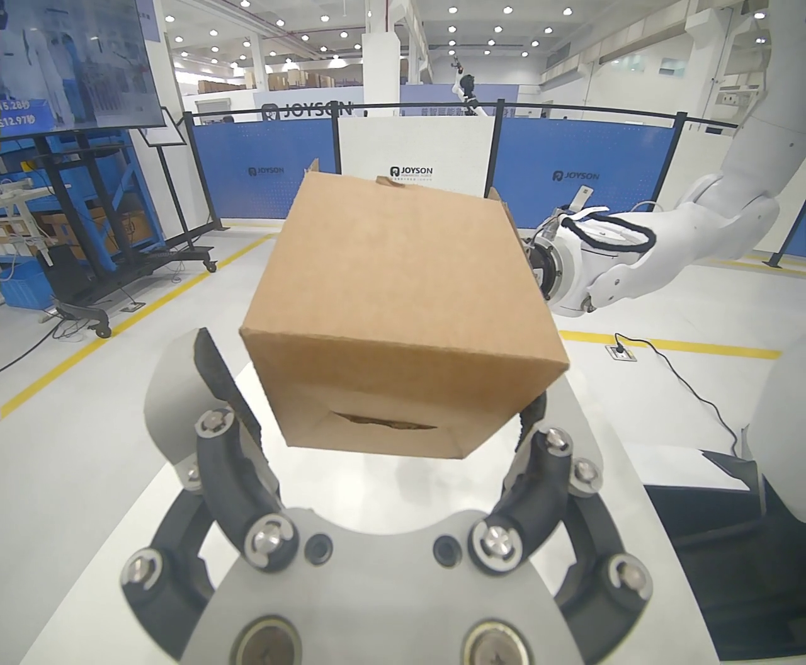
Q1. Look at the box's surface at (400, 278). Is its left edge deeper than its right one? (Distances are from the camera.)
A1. No

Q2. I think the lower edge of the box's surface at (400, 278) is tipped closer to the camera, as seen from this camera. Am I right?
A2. Yes

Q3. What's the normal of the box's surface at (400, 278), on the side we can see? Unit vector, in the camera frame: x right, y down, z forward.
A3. x=0.11, y=-0.63, z=-0.77

